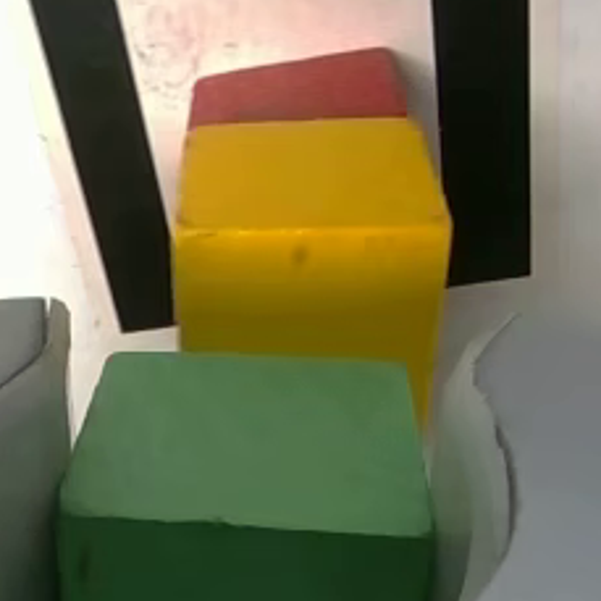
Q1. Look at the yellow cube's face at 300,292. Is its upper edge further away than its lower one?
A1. nope

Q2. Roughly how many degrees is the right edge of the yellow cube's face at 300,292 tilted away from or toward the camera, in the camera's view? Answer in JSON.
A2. {"direction": "away", "degrees": 1}

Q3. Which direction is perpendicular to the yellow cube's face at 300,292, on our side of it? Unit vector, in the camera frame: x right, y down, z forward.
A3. (0.01, 0.44, -0.90)

